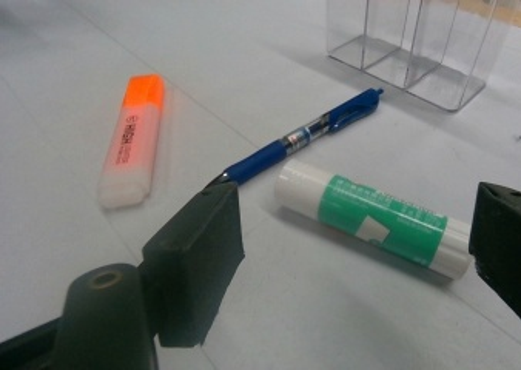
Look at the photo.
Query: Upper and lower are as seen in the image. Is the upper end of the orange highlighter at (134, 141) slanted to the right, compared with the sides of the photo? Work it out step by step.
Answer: Ends: upper (150, 72); lower (118, 209)
Result: Yes
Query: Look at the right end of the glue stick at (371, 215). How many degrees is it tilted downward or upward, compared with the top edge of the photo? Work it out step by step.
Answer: Ends: right (472, 258); left (279, 175)
Result: 23° down
